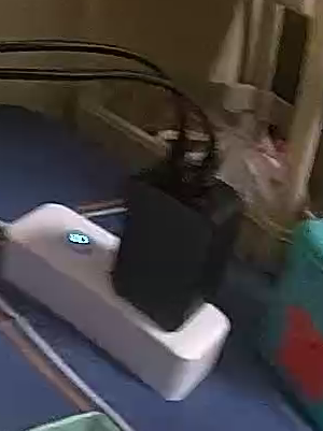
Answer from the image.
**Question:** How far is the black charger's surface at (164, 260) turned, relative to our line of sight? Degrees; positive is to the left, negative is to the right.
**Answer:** 30

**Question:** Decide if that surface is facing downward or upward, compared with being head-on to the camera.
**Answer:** Downward.

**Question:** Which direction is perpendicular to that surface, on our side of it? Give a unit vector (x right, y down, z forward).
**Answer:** (-0.44, 0.37, -0.82)

